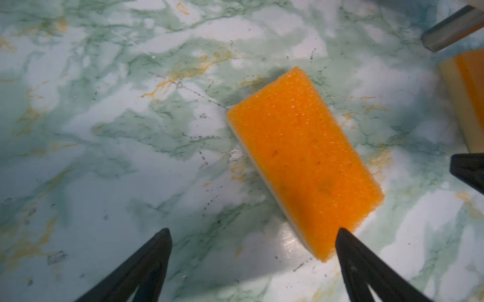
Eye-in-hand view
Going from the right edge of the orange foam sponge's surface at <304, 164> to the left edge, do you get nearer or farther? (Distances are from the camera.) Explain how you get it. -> Normal (right, down, forward): x=0.12, y=-0.10, z=-0.99
Result: nearer
